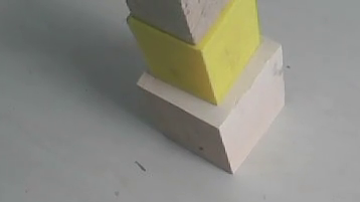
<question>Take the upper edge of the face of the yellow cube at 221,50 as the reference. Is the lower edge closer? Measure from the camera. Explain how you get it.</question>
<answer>Normal (right, down, forward): (0.79, 0.38, -0.49)
Result: No</answer>
